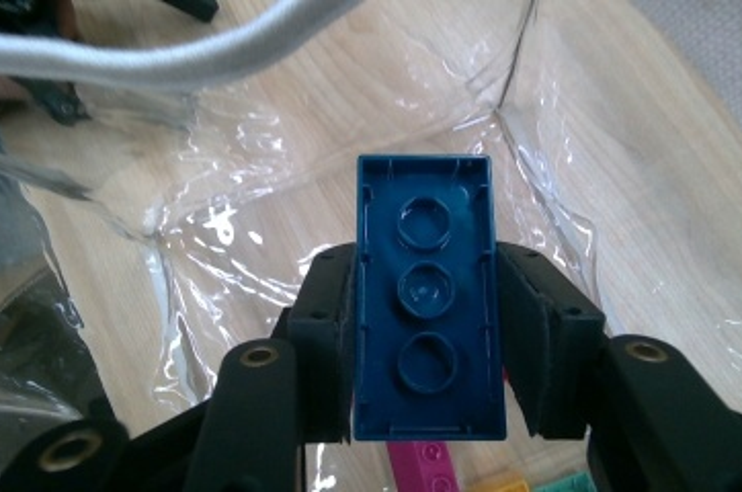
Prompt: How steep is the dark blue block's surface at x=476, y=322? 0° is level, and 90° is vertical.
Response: 5°

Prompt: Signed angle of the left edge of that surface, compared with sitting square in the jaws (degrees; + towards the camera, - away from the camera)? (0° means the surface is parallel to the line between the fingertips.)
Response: -2

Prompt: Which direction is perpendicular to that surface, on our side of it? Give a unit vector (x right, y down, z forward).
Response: [-0.06, -0.25, -0.97]

